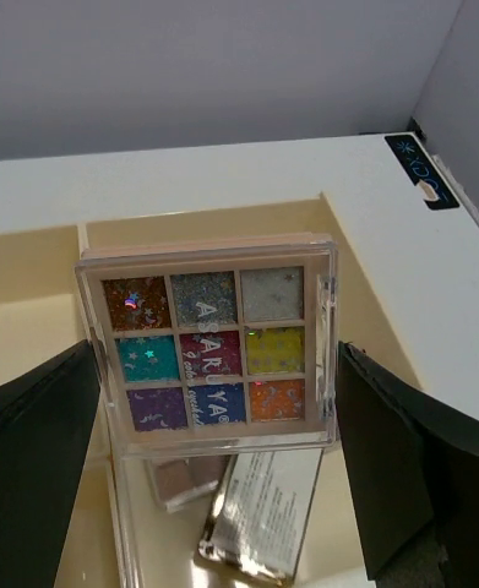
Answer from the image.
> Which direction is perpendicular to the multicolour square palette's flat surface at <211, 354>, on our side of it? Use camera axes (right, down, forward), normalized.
(0.03, 0.43, -0.90)
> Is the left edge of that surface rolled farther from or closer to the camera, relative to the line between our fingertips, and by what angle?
Closer to the camera by 2 degrees.
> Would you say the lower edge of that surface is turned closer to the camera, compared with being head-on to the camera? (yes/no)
No.
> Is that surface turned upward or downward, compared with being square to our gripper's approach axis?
Upward.
